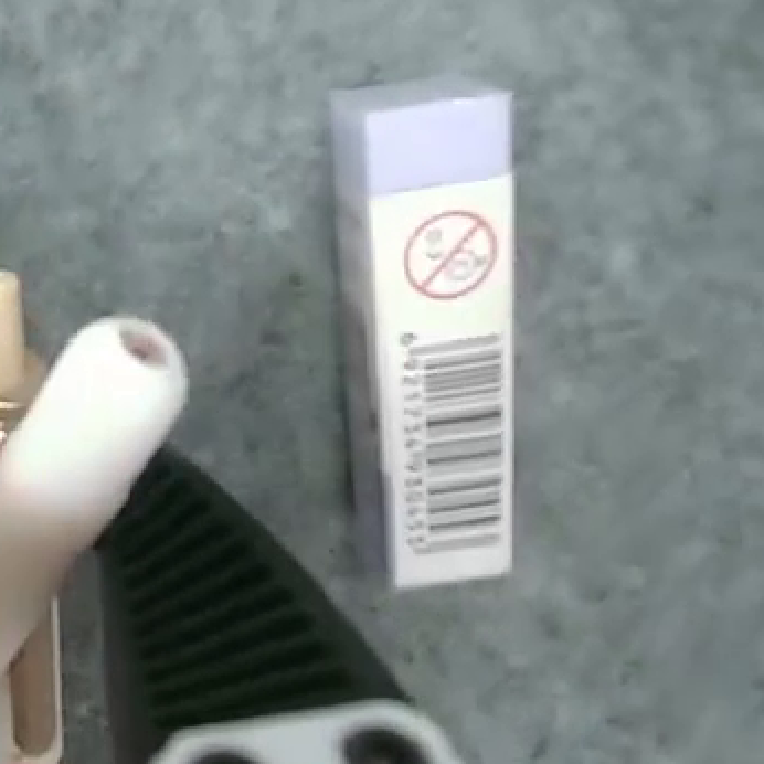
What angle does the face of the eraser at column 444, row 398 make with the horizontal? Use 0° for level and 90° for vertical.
4°
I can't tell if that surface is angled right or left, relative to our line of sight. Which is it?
Right
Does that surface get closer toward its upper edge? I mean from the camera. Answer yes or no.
Yes
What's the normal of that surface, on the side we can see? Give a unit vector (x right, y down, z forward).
[0.29, 0.46, -0.84]
